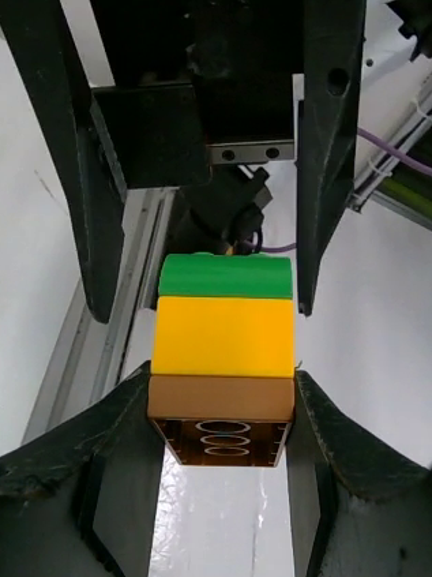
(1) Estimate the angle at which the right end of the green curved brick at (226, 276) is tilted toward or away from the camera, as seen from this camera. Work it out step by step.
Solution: Ends: right (292, 278); left (160, 275)
Axis, left to right (right, down, forward): x=1.00, y=0.02, z=-0.09
Result: toward by 4°
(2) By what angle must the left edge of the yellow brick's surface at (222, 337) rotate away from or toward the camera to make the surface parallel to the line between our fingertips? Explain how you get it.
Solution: Normal (right, down, forward): x=-0.05, y=-0.49, z=-0.87
Line between the fingertips: x=1.00, y=0.01, z=-0.06
Result: 0°
